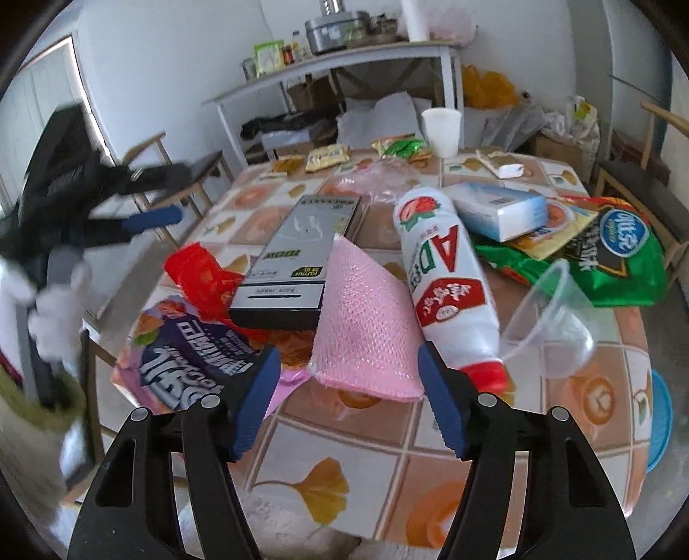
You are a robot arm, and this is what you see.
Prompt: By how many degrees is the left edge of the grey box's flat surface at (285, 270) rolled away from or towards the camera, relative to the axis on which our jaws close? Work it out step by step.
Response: Normal (right, down, forward): [-0.19, -0.74, -0.65]
Line between the fingertips: [1.00, 0.00, -0.03]
Result: away by 10°

